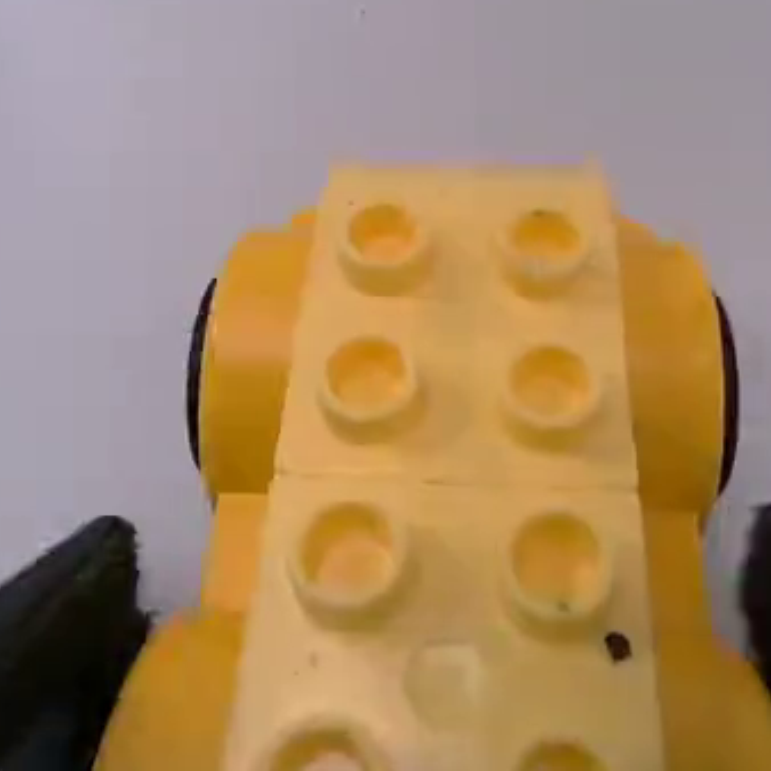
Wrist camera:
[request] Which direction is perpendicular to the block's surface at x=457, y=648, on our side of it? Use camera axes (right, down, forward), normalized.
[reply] (-0.06, -0.55, -0.83)
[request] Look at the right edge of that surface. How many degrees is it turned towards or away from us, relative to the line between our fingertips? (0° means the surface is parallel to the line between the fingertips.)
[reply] 0°.
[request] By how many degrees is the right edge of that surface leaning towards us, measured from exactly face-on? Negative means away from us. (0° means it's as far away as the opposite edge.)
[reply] 0
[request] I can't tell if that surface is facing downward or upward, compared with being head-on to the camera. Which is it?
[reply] Up.
